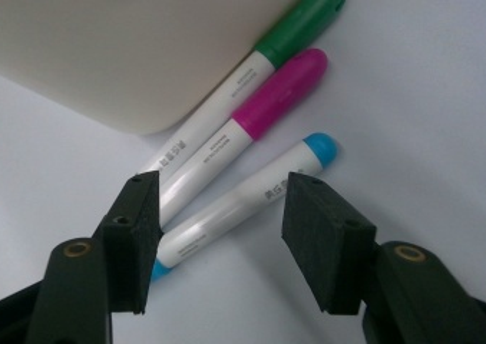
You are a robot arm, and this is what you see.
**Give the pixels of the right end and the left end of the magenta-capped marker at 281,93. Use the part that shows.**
324,53 and 242,128

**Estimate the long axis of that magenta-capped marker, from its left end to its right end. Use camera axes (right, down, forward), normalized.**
[0.74, -0.67, -0.04]

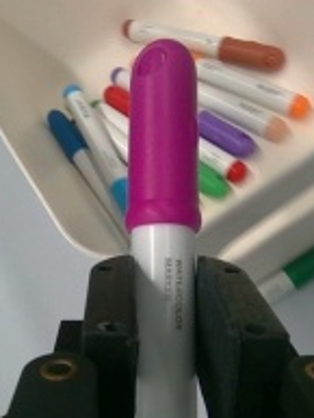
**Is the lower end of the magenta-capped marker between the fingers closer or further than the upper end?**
closer

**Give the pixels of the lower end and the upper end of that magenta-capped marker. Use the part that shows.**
164,230 and 164,40

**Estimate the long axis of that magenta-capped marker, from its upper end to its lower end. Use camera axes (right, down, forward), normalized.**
[0.00, 0.97, -0.26]

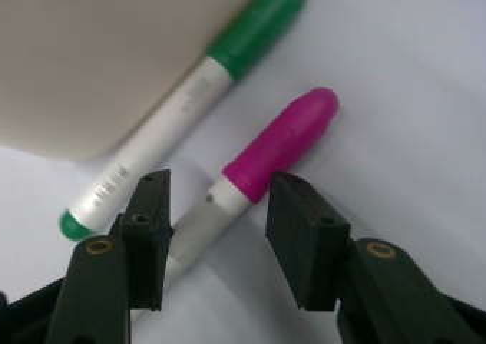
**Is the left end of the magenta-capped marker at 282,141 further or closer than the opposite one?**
closer

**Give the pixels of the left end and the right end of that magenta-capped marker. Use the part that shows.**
235,185 and 334,92

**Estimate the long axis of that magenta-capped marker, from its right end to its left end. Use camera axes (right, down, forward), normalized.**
[-0.72, 0.69, -0.08]

